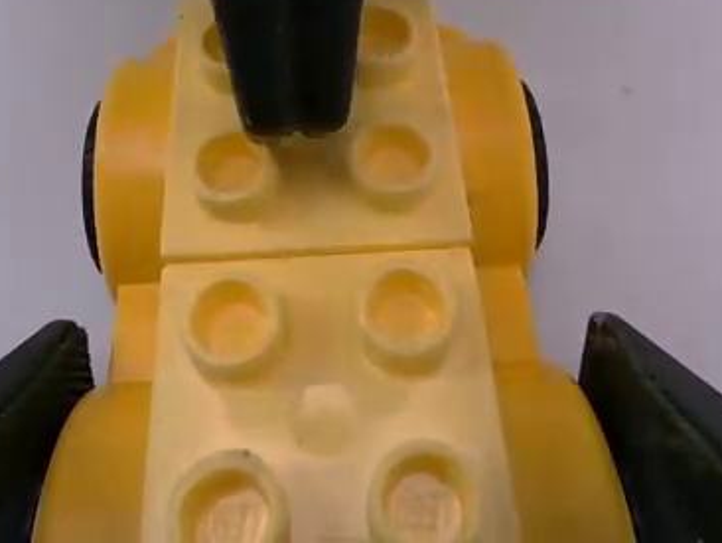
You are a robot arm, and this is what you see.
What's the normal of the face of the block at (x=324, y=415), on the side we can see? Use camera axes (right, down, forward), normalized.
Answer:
[-0.02, -0.36, -0.93]
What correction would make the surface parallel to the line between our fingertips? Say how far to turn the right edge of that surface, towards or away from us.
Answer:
Turn it 2 degrees away from us
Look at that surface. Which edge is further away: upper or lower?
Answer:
The upper edge
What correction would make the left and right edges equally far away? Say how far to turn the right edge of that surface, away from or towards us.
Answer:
Turn it 3 degrees away from us
